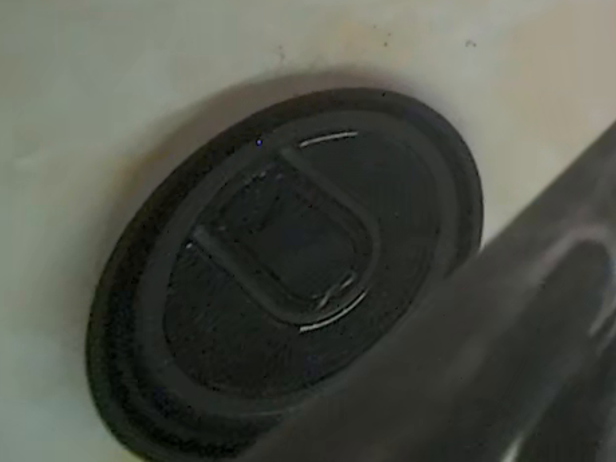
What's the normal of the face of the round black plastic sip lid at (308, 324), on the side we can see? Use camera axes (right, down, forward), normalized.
(0.06, -0.15, -0.99)

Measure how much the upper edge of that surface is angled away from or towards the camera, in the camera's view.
5° away.

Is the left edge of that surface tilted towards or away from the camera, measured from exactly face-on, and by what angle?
4° towards.

